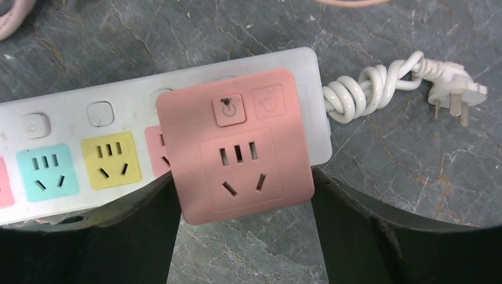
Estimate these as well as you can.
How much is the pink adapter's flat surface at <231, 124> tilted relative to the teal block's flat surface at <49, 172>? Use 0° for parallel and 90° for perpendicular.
2 degrees
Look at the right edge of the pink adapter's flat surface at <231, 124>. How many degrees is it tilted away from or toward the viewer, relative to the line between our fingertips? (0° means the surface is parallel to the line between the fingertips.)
away by 4 degrees
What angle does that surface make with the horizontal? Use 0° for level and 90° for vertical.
2 degrees
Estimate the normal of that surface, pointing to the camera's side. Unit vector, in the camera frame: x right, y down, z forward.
[0.08, 0.07, -0.99]
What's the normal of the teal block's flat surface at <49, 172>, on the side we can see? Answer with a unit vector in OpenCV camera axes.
[0.04, 0.06, -1.00]
